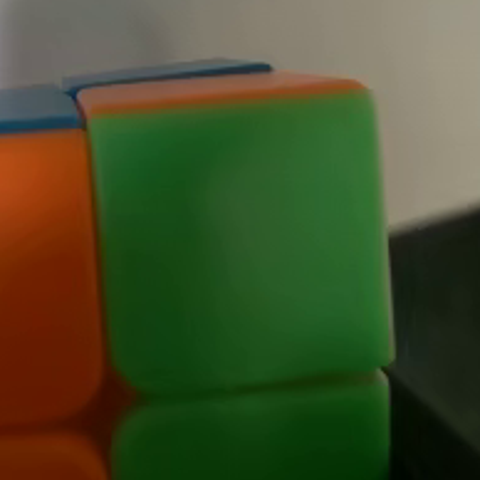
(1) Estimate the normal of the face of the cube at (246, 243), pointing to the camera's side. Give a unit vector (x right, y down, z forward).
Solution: (0.20, 0.19, -0.96)
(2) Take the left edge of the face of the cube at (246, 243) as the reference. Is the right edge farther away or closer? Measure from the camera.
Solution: farther away
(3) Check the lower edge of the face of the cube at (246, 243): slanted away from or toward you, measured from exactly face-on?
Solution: away
